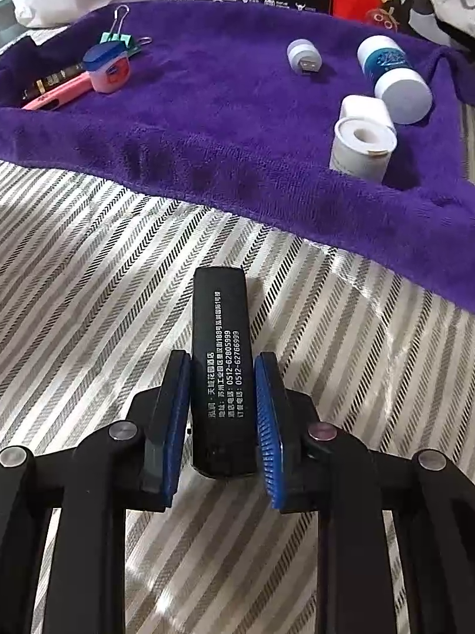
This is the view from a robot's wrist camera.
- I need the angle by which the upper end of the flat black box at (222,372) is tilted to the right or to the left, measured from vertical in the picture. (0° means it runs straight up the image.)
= 3 degrees left
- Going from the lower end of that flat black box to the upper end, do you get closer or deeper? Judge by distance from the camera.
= deeper
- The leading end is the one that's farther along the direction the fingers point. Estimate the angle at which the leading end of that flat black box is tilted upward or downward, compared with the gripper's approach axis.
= 41 degrees up
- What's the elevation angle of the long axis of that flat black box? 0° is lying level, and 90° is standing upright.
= 2 degrees
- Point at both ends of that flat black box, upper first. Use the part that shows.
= (218,266) and (227,478)
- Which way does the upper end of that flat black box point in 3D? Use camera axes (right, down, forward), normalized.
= x=-0.06, y=-0.89, z=0.45
